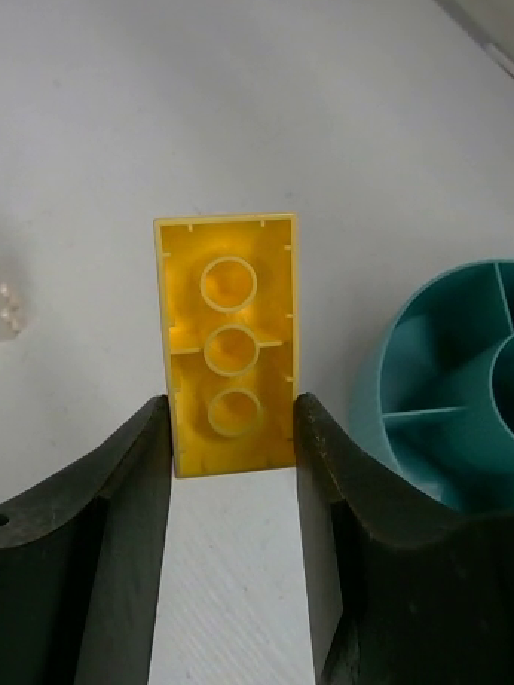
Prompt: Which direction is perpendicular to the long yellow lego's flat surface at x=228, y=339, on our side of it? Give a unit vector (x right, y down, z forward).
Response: [0.13, 0.24, -0.96]

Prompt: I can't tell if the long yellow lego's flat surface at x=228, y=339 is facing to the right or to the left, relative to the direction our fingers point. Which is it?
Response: Right

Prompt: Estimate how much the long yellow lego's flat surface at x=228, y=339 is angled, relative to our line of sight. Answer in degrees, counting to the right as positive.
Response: 5

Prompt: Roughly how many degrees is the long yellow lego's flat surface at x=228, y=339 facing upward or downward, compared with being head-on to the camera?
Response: Down by 13°

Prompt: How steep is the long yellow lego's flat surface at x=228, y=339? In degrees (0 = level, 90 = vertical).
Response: 31°

